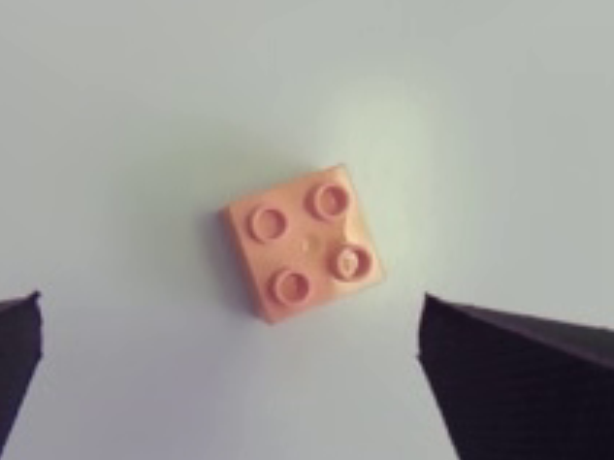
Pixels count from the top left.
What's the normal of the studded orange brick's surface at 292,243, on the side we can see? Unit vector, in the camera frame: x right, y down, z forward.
(0.24, -0.04, -0.97)
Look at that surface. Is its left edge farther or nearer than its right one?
Nearer.
